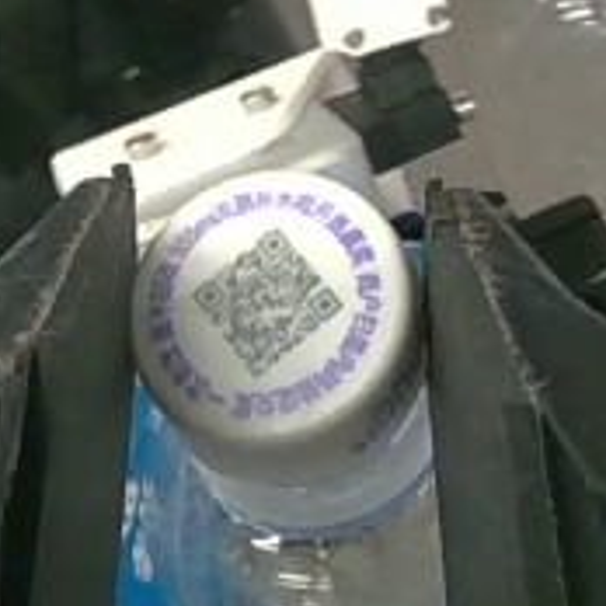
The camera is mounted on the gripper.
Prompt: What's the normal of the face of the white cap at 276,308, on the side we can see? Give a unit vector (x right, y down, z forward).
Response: x=-0.14, y=-0.31, z=-0.94

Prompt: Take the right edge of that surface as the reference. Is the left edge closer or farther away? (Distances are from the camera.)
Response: farther away

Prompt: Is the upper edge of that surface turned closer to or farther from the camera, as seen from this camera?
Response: farther

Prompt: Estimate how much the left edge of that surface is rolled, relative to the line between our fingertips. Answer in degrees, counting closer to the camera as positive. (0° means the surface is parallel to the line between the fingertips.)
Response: -8

